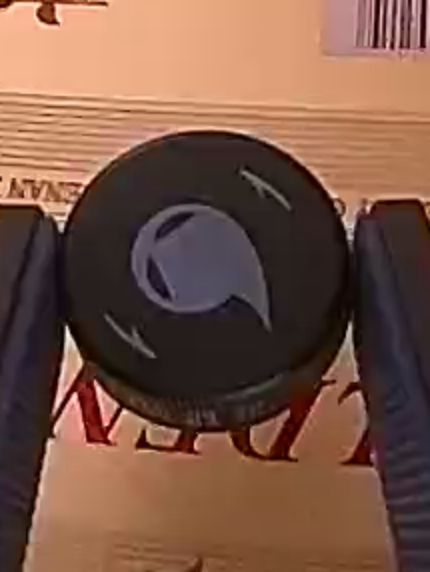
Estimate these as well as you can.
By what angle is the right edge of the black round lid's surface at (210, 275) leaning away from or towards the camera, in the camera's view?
2 deg towards the camera
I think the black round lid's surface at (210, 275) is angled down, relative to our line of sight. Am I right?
No
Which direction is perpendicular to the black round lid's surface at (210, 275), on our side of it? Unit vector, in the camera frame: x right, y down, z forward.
x=-0.03, y=-0.21, z=-0.98
